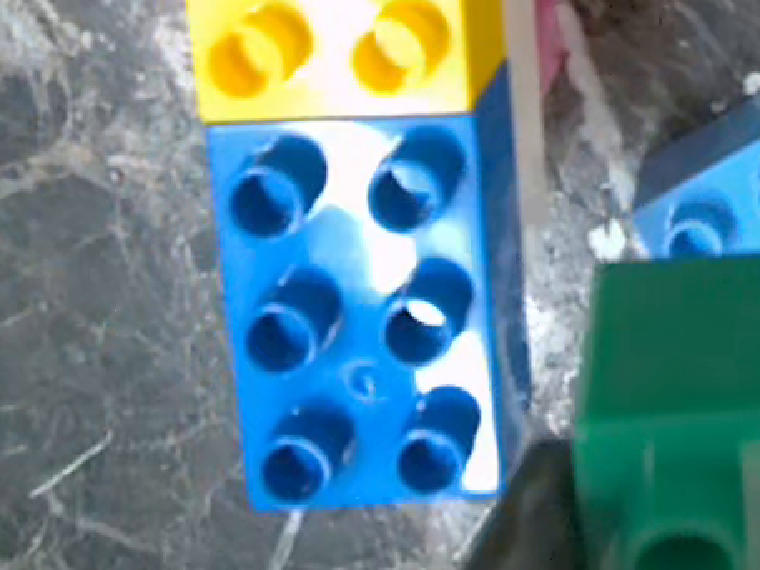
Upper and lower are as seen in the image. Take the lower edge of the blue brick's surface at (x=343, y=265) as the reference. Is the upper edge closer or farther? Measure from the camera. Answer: Closer
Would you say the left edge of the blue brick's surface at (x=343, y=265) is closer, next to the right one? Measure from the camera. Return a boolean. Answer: False
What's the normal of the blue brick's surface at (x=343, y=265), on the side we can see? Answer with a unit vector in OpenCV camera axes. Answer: [-0.22, 0.48, -0.85]
